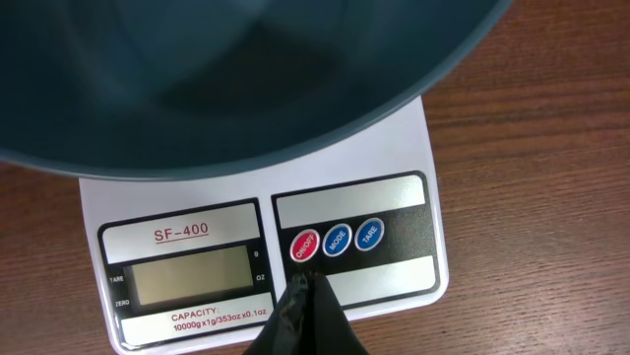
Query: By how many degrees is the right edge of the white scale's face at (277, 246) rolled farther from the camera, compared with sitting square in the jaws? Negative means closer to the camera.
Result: 4
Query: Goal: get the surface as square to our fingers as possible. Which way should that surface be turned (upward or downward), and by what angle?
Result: turn it downward by 24 degrees
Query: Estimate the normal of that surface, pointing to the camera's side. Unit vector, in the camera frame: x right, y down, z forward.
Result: (0.07, 0.04, -1.00)
